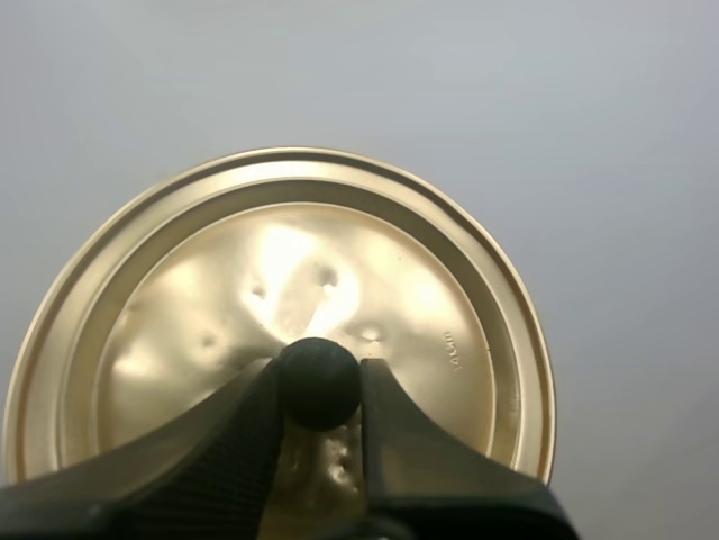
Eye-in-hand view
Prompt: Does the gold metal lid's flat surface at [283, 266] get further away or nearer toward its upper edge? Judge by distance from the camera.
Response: further away

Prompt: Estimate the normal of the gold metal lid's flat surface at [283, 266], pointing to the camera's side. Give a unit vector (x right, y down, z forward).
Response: (0.14, -0.17, -0.98)

